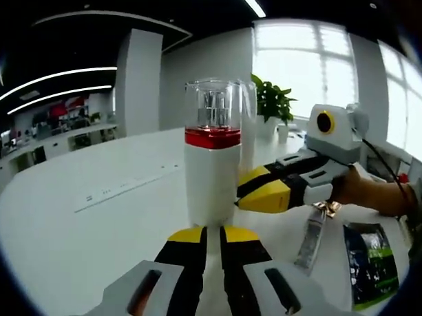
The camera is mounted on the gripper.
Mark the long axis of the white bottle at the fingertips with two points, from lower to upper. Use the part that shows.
(x=211, y=225) and (x=213, y=79)
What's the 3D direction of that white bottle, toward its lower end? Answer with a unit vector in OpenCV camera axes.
(-0.01, 0.97, 0.23)
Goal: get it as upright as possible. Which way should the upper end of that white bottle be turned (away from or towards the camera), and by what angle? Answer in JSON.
{"turn": "towards", "degrees": 6}
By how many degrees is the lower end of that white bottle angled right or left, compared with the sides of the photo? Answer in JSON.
{"direction": "left", "degrees": 1}
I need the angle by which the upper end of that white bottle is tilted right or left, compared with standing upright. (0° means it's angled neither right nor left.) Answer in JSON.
{"direction": "left", "degrees": 1}
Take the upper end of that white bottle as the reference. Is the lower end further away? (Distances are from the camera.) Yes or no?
yes
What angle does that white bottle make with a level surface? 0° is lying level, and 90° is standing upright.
84°
